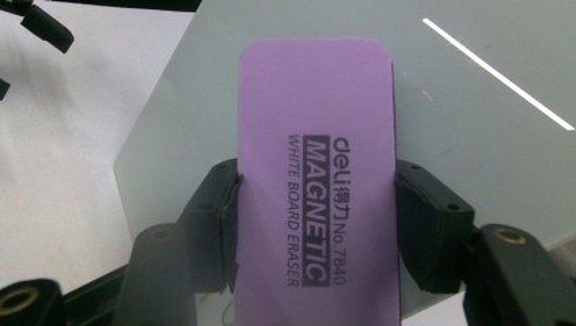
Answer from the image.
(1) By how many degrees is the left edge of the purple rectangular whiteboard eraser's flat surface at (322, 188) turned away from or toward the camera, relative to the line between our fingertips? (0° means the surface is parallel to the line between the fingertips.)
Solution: Away from the camera by 5 degrees.
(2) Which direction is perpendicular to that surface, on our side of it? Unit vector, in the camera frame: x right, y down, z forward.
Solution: x=-0.08, y=-0.09, z=-0.99
